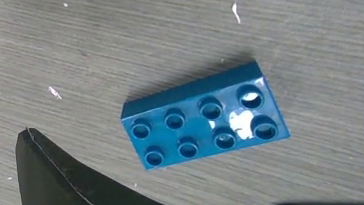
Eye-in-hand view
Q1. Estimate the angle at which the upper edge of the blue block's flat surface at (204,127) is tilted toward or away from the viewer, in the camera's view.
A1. 23 degrees toward.

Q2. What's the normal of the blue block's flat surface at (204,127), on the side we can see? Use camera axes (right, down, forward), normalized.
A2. x=-0.03, y=0.34, z=-0.94

